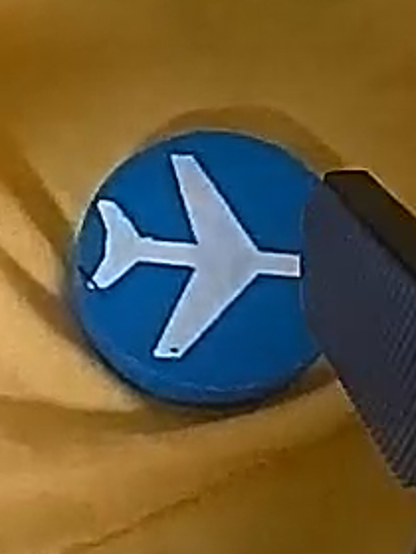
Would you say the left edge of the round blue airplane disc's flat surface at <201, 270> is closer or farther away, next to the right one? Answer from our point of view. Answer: closer
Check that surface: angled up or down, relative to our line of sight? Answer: up
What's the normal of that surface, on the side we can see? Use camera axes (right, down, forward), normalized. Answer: x=0.17, y=-0.33, z=-0.93
